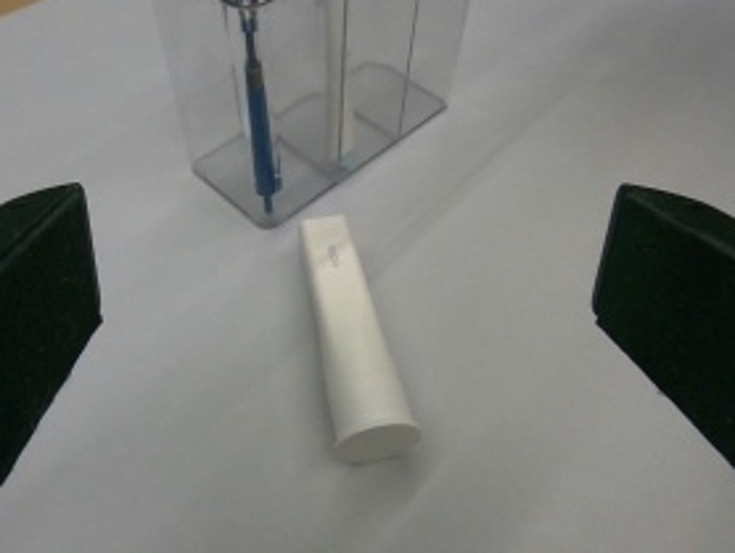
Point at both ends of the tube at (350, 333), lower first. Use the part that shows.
(382, 459) and (321, 216)
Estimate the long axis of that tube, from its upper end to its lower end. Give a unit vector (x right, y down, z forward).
x=0.22, y=0.76, z=-0.61
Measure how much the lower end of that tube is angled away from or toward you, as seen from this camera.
34° toward me.
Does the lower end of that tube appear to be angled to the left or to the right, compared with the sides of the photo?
To the right.
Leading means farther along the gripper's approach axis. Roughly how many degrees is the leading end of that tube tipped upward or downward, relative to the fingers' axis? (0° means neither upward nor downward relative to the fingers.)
29° upward.
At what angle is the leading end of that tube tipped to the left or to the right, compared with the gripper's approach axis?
10° to the left.
